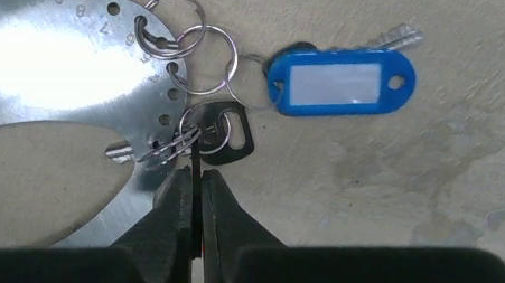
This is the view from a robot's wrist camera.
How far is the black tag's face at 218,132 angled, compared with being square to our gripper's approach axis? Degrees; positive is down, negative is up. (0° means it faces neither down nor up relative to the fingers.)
-31
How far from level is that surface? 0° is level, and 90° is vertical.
3 deg
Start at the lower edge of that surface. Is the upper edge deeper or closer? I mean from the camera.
Closer
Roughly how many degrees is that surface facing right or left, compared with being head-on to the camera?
1 deg right
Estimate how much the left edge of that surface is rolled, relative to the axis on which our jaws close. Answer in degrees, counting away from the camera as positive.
1
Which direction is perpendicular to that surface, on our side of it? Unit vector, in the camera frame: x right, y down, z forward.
[0.08, 0.37, -0.93]
